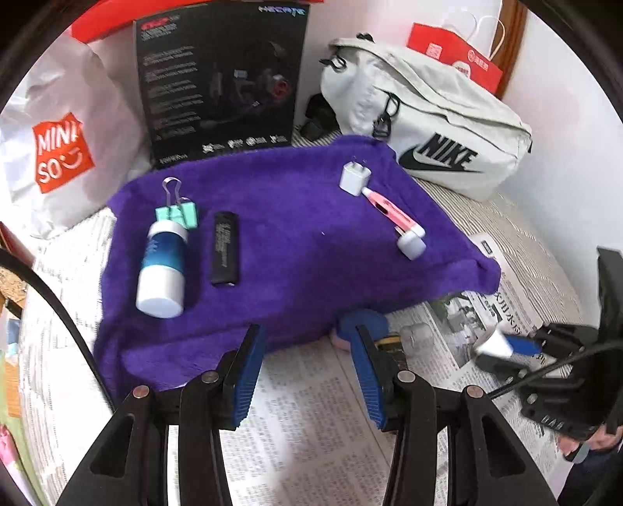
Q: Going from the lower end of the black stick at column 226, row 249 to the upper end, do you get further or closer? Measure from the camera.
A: Further.
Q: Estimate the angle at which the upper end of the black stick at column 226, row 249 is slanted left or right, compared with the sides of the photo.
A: 0 deg.
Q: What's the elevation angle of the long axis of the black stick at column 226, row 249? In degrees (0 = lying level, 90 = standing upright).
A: 2 deg.
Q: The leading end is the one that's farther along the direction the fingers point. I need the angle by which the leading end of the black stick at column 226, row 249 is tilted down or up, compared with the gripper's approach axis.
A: 43 deg up.
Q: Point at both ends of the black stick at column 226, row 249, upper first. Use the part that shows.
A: column 226, row 211 and column 226, row 286
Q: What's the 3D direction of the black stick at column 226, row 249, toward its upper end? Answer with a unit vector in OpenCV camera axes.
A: x=-0.20, y=-0.80, z=0.57
